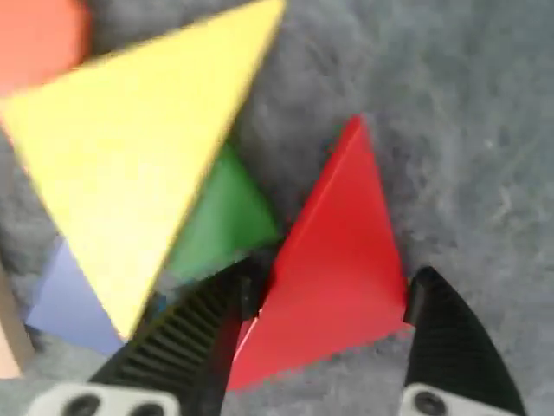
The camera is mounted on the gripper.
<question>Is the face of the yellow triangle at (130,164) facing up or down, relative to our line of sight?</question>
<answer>Down</answer>
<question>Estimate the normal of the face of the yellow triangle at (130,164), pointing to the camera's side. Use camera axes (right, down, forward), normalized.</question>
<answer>[0.00, 0.39, -0.92]</answer>
